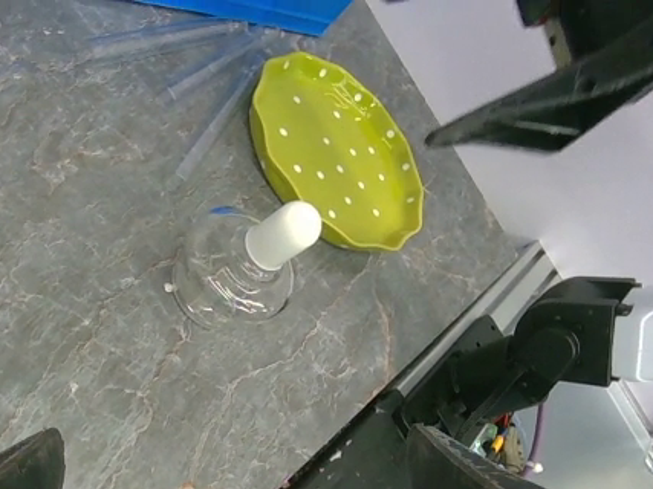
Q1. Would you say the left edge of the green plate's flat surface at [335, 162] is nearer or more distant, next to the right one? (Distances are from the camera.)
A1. Nearer

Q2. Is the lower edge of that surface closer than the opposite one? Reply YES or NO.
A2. YES

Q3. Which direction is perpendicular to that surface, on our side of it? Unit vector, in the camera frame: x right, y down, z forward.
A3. (0.67, -0.43, -0.61)

